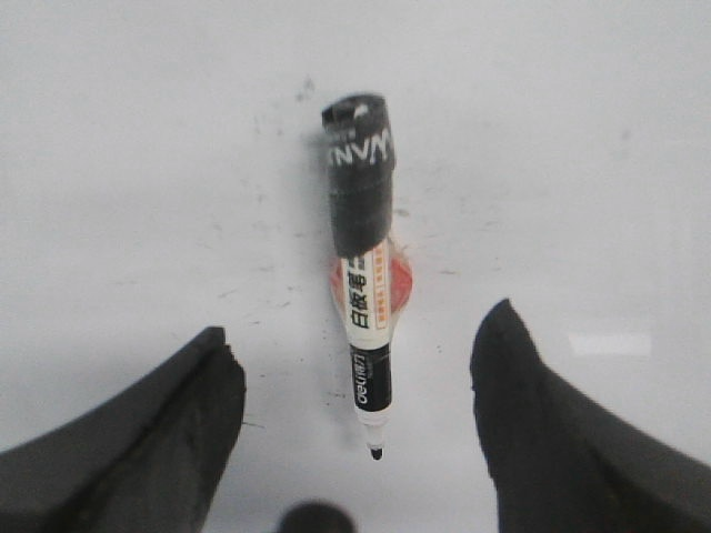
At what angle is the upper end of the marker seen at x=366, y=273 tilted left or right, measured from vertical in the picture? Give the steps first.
Ends: upper x=356, y=95; lower x=377, y=459
Result: Left by 3 degrees
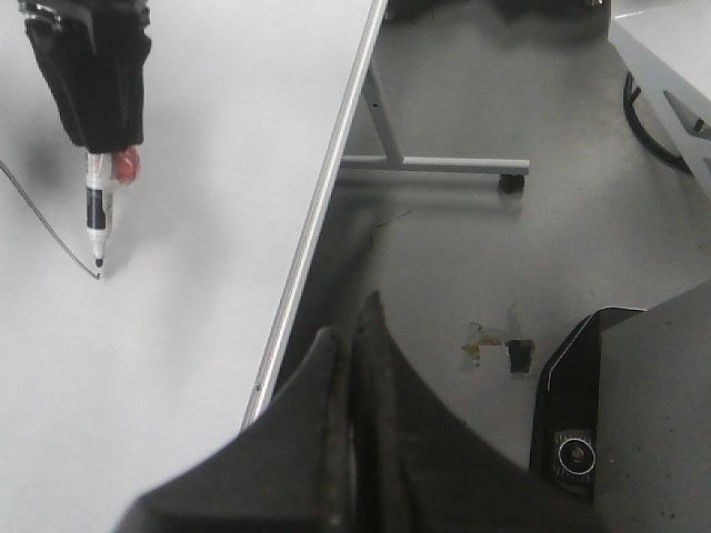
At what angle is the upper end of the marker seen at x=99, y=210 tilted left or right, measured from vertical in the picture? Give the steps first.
Ends: upper x=100, y=153; lower x=98, y=268
Result: Right by 1 degree
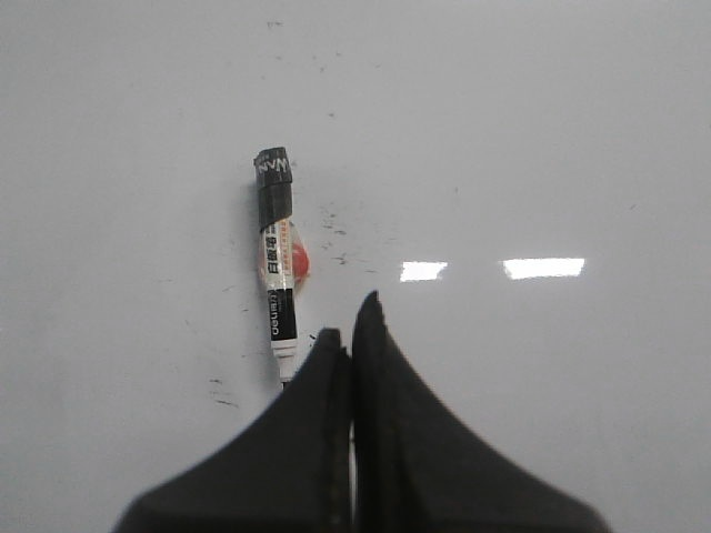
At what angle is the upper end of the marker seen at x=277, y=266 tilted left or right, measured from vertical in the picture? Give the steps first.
Ends: upper x=269, y=148; lower x=285, y=385
Result: Left by 4 degrees
